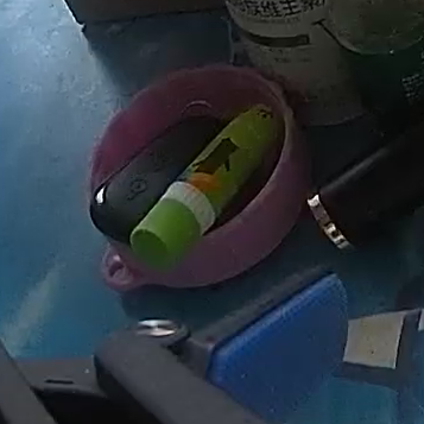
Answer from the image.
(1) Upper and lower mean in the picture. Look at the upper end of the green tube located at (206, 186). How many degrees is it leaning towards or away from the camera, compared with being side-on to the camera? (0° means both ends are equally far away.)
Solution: 37° away
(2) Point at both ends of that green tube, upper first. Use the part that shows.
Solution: (271, 110) and (142, 264)
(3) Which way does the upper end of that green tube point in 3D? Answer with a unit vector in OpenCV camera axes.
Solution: x=0.52, y=-0.62, z=0.58
